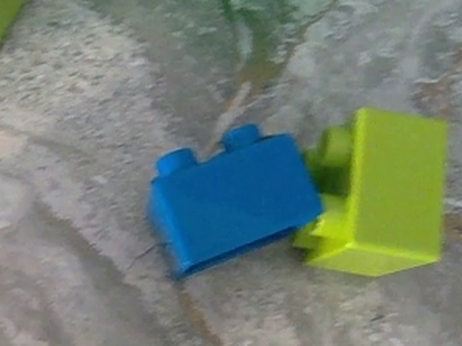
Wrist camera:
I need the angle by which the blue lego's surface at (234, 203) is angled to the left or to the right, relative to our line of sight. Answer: right by 12 deg
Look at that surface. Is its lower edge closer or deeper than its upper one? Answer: closer
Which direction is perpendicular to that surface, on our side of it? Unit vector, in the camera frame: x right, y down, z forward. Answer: x=0.19, y=-0.26, z=-0.95
